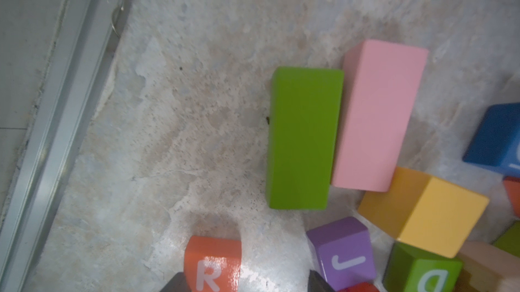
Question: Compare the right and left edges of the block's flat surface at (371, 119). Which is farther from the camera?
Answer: Right.

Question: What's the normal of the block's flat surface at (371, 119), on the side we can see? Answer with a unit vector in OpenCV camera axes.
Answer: (0.08, 0.08, -0.99)

